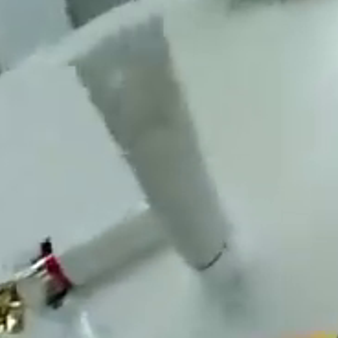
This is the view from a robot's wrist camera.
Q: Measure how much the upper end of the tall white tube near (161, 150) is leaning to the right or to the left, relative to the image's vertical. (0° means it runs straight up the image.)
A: 24 degrees left
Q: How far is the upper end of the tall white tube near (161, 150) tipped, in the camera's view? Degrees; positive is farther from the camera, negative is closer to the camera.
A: -31
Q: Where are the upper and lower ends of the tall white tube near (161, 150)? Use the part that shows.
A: (115, 34) and (216, 262)
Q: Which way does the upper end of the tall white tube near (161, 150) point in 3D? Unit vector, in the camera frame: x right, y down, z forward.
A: x=-0.36, y=-0.77, z=-0.52
